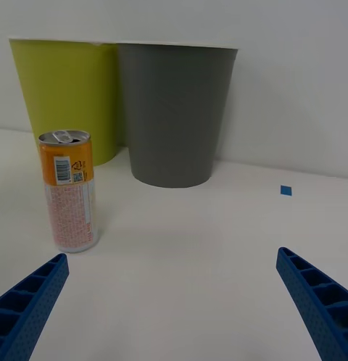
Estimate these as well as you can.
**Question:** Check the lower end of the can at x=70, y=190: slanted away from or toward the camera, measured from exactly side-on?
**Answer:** away from the camera

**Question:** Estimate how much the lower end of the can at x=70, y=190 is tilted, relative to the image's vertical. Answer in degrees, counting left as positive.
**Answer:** -6

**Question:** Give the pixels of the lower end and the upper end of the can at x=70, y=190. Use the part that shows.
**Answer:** x=76, y=251 and x=64, y=129

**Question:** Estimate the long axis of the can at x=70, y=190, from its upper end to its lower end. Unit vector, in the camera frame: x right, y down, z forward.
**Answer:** [-0.06, 0.90, 0.42]

